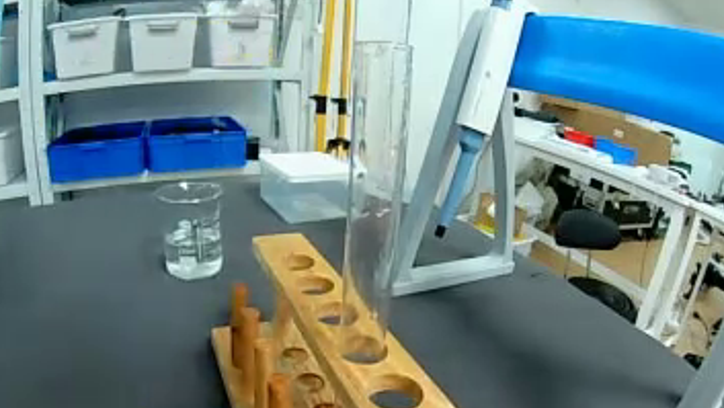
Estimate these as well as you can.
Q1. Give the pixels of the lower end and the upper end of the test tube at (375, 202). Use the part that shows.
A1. (363, 362) and (380, 42)

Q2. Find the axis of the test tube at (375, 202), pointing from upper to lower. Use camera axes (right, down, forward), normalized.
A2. [-0.04, 0.94, 0.34]

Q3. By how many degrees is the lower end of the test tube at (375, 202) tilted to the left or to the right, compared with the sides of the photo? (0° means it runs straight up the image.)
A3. Left by 3 deg

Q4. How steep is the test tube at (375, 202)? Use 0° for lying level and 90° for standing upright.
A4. 87 deg

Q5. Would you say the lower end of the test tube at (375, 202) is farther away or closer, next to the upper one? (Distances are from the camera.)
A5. Farther away

